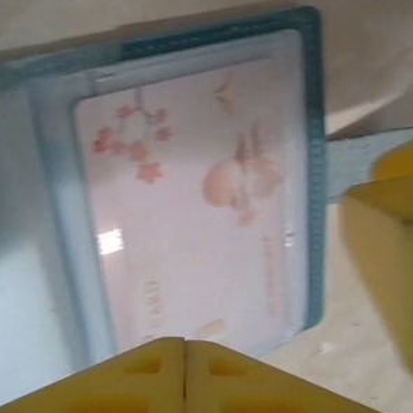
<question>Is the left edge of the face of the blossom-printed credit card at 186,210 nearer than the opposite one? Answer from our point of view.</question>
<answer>Yes.</answer>
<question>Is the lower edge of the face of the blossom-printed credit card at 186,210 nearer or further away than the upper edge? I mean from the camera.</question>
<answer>Further away.</answer>
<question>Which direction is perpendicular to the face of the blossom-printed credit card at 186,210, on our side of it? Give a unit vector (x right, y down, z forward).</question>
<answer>(0.55, 0.32, -0.77)</answer>
